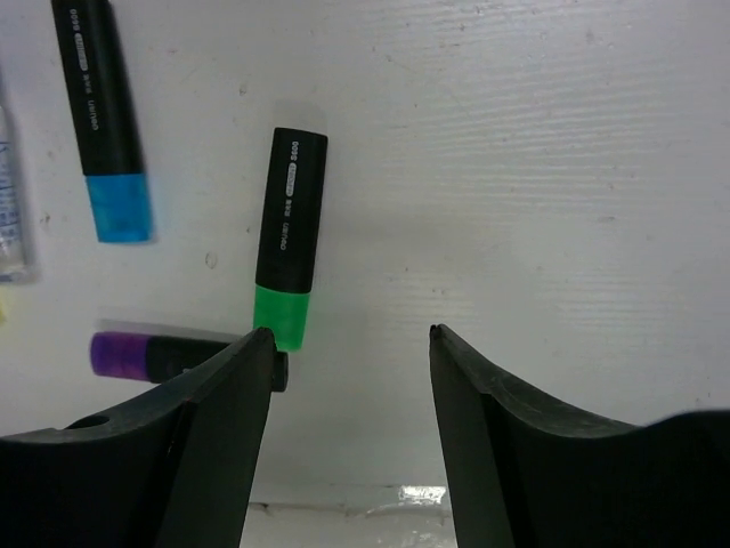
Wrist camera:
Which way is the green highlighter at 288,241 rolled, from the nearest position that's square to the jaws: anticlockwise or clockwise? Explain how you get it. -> Ends: upper 300,130; lower 276,350
Axis, lower to upper (right, down, forward): (0.15, -0.94, -0.29)
Fingers: (0.00, -0.76, 0.65)
Result: Clockwise
